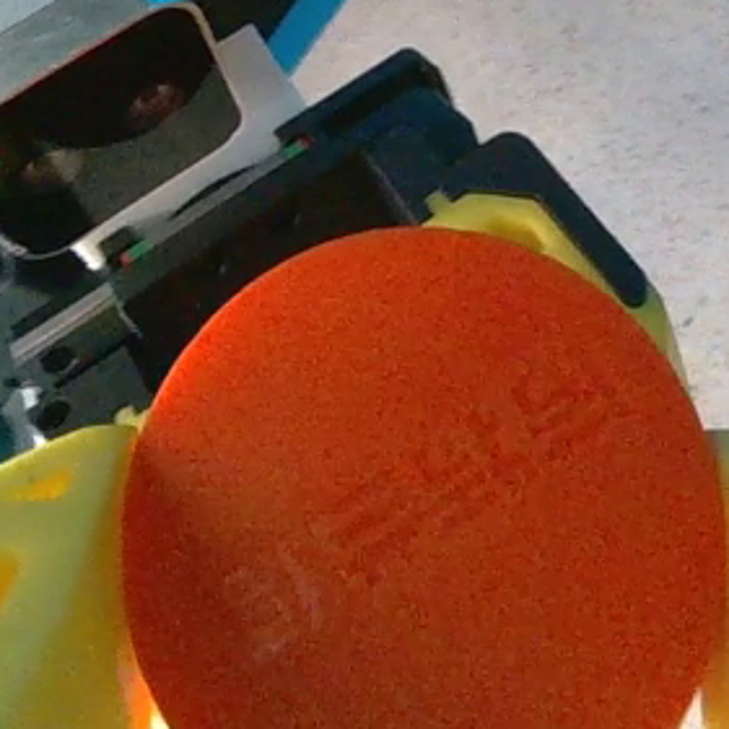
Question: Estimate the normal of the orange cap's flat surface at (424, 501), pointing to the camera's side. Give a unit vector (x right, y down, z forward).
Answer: [-0.05, -0.17, -0.98]

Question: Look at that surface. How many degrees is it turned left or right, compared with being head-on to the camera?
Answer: 0°

